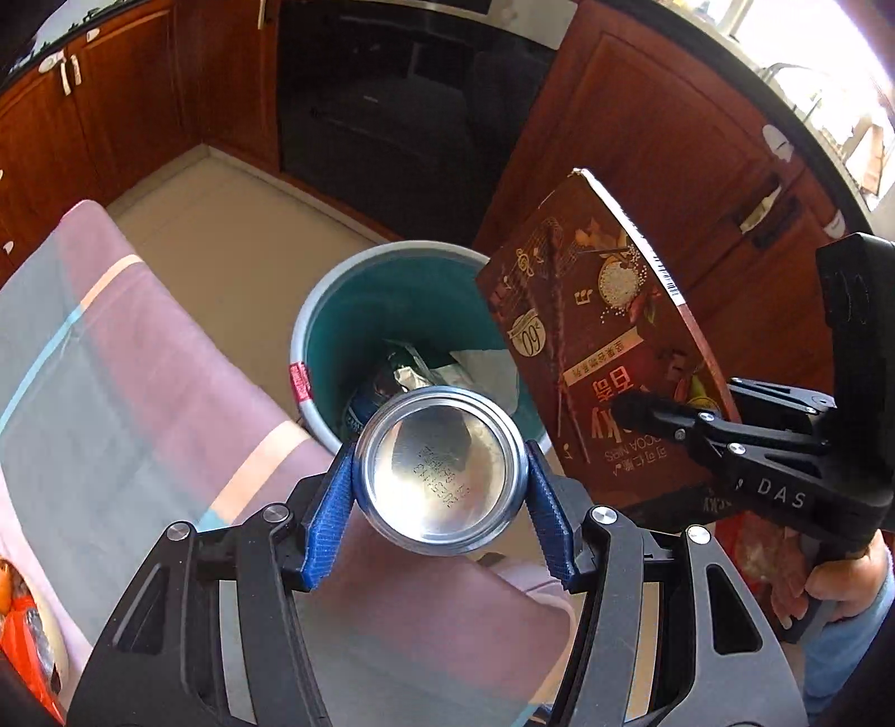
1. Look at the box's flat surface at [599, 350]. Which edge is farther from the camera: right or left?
Left.
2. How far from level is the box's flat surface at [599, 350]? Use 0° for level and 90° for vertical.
73°.
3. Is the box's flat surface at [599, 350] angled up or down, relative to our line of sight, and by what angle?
Down by 7°.
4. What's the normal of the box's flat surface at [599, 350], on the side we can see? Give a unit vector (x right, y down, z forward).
[-0.75, 0.14, -0.64]
